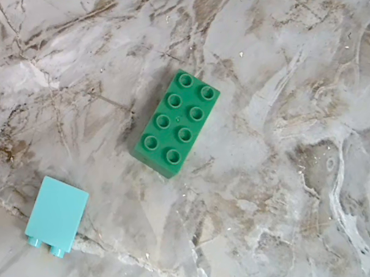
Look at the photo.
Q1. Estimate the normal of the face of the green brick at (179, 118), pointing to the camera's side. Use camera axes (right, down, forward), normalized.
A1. [0.20, -0.26, -0.94]

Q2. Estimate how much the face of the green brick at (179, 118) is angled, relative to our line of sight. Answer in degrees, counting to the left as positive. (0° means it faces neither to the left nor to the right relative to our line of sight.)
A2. -11

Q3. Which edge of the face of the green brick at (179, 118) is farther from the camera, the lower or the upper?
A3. Upper

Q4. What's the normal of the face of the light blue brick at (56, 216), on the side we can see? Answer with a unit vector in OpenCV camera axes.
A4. [0.26, -0.23, -0.94]

